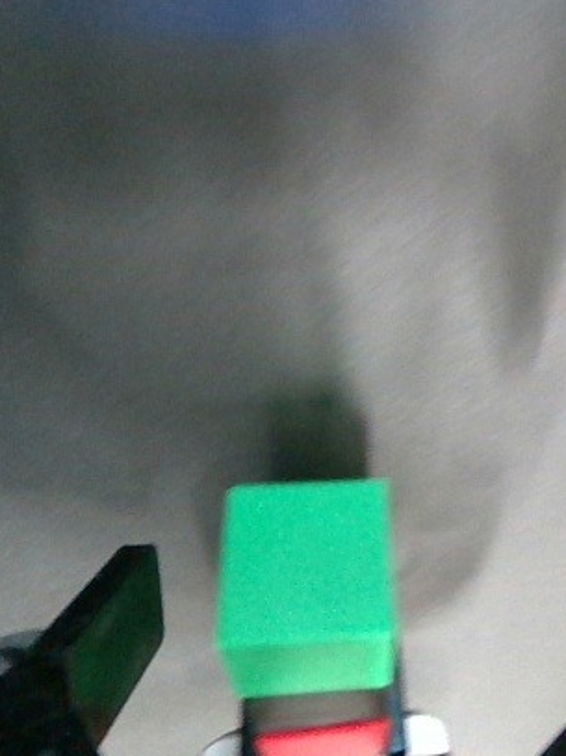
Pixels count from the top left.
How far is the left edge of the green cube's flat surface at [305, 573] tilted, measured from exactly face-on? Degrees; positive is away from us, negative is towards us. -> 3
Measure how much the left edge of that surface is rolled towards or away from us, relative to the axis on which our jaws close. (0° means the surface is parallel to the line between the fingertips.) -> 5 deg towards us
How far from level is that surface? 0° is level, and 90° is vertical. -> 85 deg
